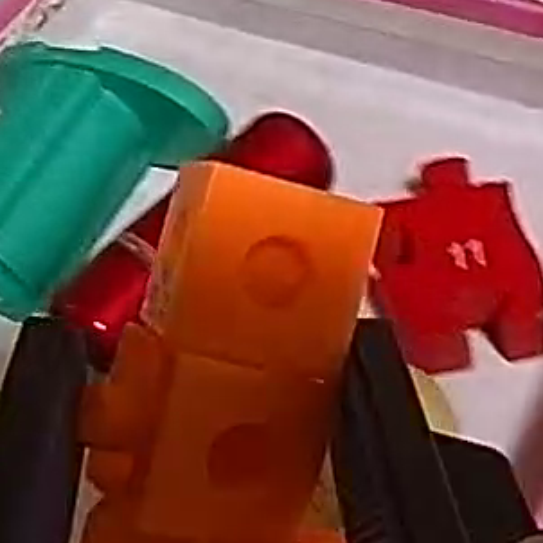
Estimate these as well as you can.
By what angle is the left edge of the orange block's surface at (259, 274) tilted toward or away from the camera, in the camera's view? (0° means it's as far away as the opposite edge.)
5° toward
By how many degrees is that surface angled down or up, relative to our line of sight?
2° down
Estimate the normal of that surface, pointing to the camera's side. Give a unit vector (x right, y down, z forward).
(0.10, 0.04, -0.99)
